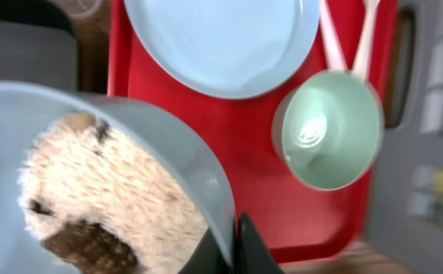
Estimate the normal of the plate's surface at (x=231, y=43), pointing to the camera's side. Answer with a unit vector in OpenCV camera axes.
[0.26, 0.11, -0.96]

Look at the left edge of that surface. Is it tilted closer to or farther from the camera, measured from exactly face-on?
closer

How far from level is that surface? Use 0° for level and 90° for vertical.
1 degree

